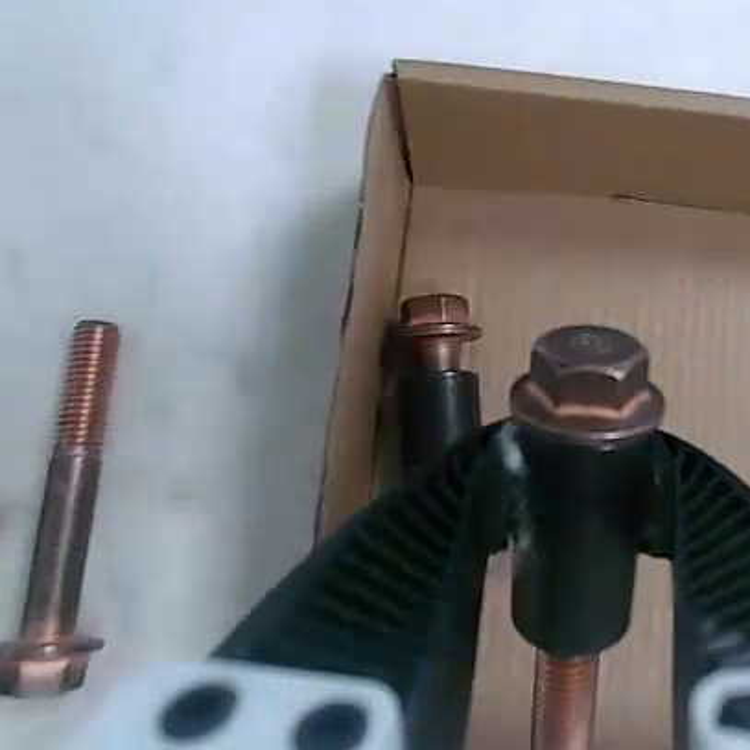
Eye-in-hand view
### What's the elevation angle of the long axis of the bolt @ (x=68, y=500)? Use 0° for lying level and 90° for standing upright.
5°

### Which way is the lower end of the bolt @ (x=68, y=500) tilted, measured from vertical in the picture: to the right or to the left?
to the left

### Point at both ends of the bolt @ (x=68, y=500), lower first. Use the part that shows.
(x=40, y=694) and (x=98, y=322)

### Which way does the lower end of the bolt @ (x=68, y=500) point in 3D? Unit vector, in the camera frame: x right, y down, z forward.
x=-0.05, y=0.97, z=-0.23

